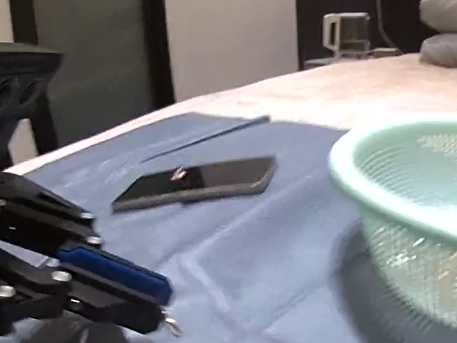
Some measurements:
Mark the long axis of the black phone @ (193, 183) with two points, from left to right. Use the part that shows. (110, 199) and (277, 171)
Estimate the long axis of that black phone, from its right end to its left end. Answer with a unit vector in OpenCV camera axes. [-0.96, 0.12, 0.26]
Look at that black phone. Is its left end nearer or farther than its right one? Farther
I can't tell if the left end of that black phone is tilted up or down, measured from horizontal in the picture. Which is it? Down
